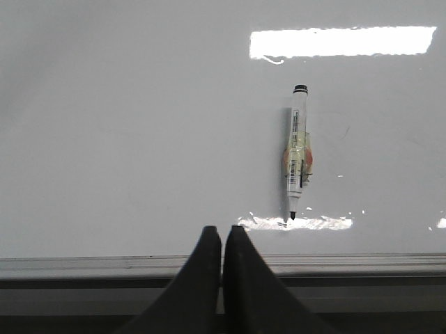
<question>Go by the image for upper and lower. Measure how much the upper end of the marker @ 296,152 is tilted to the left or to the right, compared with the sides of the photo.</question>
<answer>3 degrees right</answer>
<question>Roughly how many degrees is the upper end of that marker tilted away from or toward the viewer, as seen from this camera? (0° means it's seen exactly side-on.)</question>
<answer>15 degrees away</answer>
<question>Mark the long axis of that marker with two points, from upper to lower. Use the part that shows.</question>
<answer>300,85 and 292,219</answer>
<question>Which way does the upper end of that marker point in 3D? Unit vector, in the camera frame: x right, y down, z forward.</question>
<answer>x=0.10, y=-0.98, z=0.19</answer>
